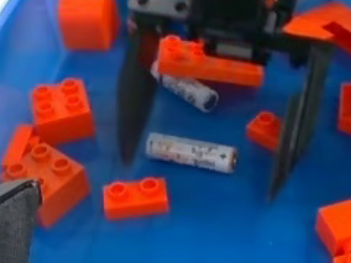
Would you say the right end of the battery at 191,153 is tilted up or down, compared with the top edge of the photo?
Down

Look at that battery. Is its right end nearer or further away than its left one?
Nearer

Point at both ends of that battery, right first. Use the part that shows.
236,162 and 145,144

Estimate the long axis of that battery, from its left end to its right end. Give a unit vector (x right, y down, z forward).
[0.94, 0.18, -0.28]

